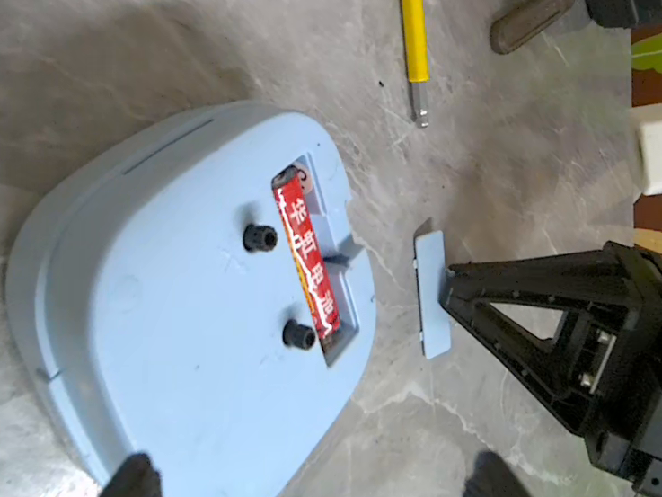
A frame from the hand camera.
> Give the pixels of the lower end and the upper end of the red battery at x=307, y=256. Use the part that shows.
x=335, y=346 and x=280, y=169
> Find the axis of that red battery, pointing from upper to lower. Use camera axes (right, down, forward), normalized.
x=0.27, y=0.84, z=0.47
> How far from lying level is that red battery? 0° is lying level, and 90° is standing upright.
1°
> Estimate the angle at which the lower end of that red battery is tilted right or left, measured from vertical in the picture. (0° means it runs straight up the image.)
17° right
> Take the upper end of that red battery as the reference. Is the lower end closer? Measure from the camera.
no
